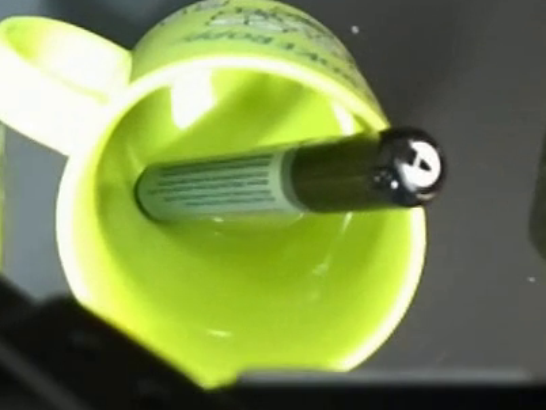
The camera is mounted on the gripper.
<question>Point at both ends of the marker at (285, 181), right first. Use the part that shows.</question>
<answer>(444, 166) and (135, 196)</answer>
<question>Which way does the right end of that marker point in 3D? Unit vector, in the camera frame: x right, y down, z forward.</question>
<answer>x=0.56, y=-0.04, z=-0.83</answer>
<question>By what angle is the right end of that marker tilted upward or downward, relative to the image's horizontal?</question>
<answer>5 degrees up</answer>
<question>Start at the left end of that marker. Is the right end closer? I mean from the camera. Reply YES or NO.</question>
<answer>YES</answer>
